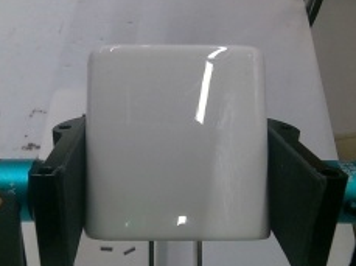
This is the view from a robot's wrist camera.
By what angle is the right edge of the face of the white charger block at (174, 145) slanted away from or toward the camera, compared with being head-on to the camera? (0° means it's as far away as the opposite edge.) Away from the camera by 4 deg
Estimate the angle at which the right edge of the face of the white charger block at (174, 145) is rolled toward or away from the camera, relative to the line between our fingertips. Toward the camera by 2 deg
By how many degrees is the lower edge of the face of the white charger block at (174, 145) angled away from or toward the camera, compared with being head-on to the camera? Toward the camera by 1 deg
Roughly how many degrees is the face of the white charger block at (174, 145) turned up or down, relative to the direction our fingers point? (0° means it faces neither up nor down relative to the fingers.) Up by 19 deg
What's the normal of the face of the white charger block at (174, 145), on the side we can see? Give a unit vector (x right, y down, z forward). x=0.07, y=-0.06, z=-1.00
